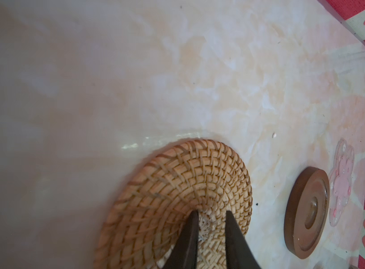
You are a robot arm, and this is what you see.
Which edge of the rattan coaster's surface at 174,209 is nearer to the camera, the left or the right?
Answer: Left
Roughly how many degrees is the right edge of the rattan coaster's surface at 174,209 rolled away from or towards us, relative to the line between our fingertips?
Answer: Away by 36 degrees
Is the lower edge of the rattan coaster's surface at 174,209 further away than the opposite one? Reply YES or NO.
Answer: YES
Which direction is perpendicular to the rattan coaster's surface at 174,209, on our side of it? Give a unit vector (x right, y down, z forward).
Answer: (0.41, 0.09, -0.91)
